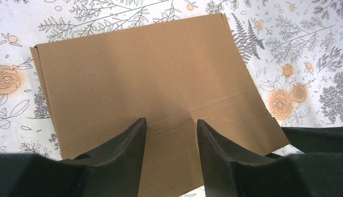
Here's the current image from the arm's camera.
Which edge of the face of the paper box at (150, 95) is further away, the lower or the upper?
The upper edge.
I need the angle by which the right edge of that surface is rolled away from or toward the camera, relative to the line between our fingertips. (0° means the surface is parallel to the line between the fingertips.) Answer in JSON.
{"direction": "away", "degrees": 11}
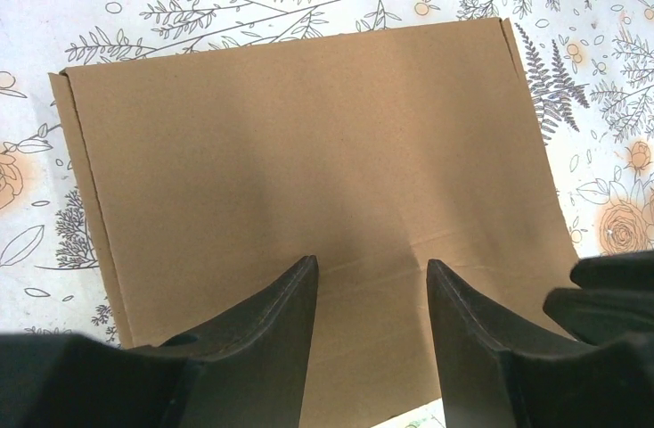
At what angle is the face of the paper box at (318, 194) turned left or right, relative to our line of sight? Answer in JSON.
{"direction": "right", "degrees": 7}
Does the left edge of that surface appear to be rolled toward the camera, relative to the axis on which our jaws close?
Yes.
